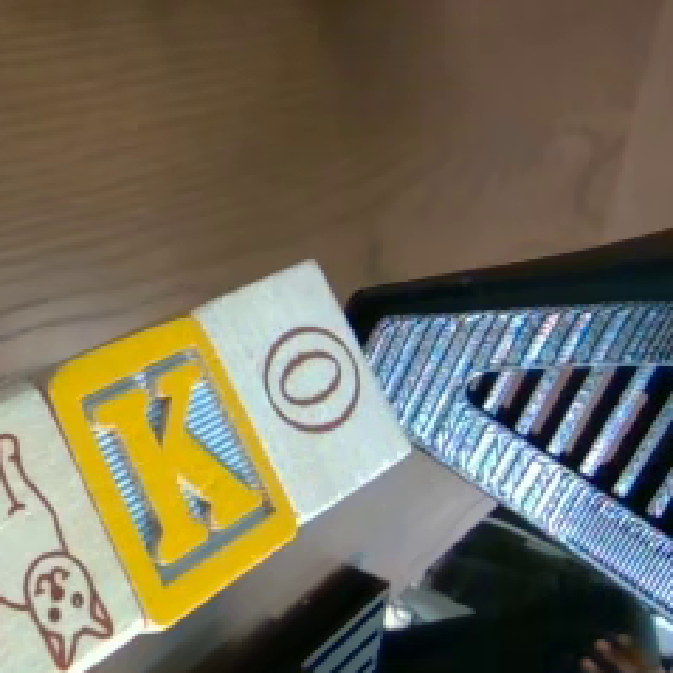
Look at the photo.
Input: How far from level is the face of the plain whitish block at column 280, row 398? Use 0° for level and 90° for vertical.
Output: 34 degrees
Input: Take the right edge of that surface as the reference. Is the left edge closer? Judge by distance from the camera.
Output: yes
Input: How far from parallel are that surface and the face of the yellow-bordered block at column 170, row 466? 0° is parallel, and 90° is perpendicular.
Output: 4 degrees
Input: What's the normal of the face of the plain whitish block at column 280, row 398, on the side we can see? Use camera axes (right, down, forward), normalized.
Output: x=0.77, y=-0.27, z=-0.57
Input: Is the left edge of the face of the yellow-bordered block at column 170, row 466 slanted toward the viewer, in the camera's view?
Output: yes
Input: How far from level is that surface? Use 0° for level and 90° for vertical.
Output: 34 degrees
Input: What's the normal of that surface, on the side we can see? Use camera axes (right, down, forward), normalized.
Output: x=0.75, y=-0.23, z=-0.63
